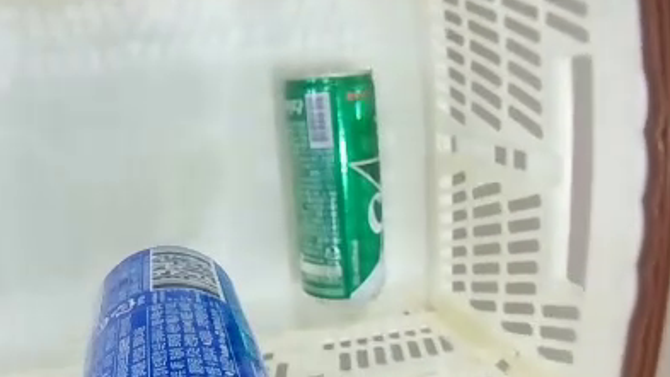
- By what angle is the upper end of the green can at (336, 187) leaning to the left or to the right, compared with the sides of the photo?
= 4° to the left.
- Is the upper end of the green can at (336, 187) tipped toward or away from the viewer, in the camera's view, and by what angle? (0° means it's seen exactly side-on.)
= 11° toward the viewer.
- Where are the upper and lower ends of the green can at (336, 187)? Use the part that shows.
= (327, 75) and (342, 299)
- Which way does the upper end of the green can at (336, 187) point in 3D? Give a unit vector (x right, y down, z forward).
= x=-0.06, y=-0.98, z=-0.18
